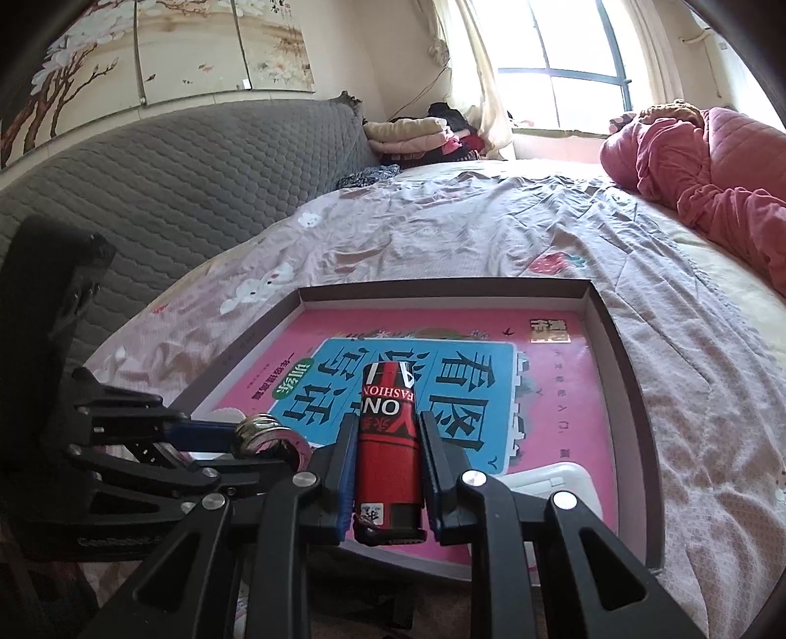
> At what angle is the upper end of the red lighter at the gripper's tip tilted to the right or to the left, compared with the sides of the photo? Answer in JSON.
{"direction": "none", "degrees": 0}
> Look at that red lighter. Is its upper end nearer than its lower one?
Nope.
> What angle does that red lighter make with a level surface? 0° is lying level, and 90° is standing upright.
8°.
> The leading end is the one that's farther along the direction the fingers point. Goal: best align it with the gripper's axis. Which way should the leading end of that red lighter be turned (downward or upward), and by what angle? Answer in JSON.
{"turn": "down", "degrees": 29}
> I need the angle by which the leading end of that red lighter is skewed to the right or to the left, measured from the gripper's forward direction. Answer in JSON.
{"direction": "none", "degrees": 0}
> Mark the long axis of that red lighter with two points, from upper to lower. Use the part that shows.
388,361 and 387,545
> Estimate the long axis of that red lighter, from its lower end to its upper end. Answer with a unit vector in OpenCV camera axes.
x=-0.01, y=-0.63, z=0.77
